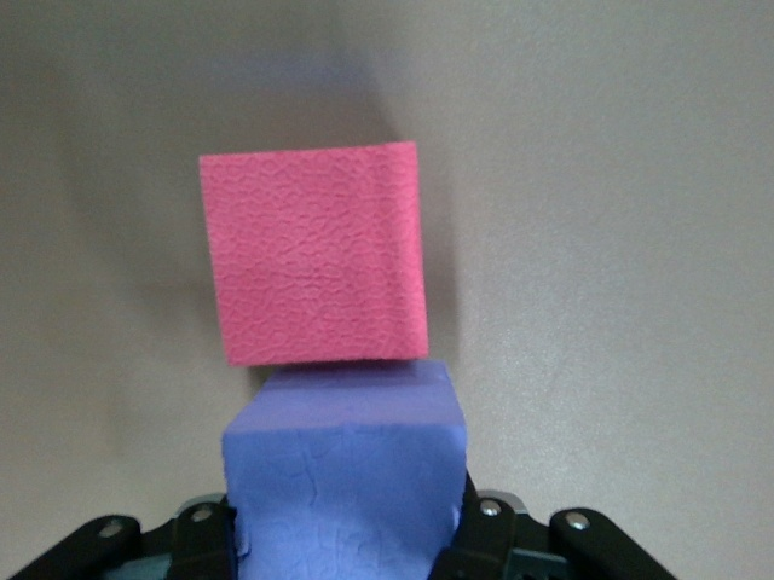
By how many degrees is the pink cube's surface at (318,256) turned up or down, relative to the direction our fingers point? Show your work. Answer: Normal (right, down, forward): [-0.07, 0.17, -0.98]
Fingers: [0.00, -0.11, 0.99]
Result: down by 3°
